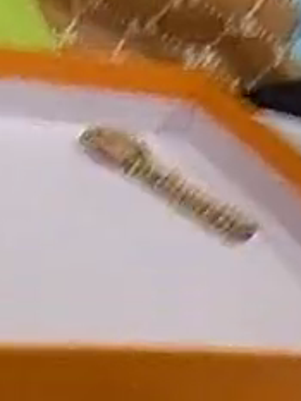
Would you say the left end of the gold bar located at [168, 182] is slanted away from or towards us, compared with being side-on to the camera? away
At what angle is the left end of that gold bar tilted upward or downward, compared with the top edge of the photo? up by 34°
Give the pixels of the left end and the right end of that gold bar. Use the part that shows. [83, 127] and [251, 240]
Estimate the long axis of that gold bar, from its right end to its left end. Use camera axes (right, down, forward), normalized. x=-0.72, y=-0.48, z=0.50
